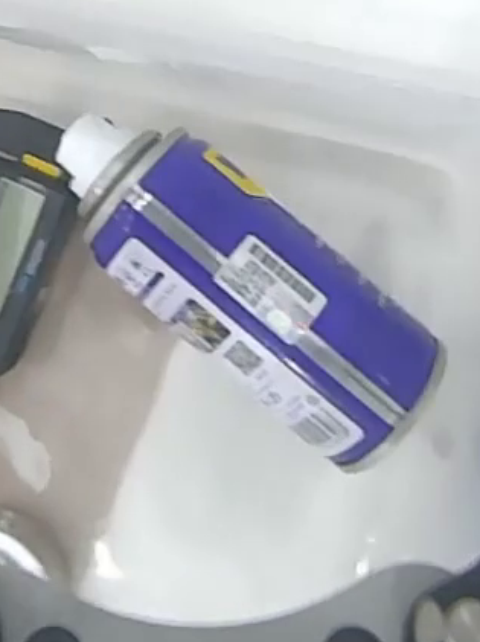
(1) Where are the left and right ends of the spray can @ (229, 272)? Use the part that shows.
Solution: (68, 128) and (404, 428)
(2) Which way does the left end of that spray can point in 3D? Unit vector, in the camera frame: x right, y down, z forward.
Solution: (-0.75, -0.66, -0.07)
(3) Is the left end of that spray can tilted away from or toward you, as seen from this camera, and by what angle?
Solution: toward me by 1 degree
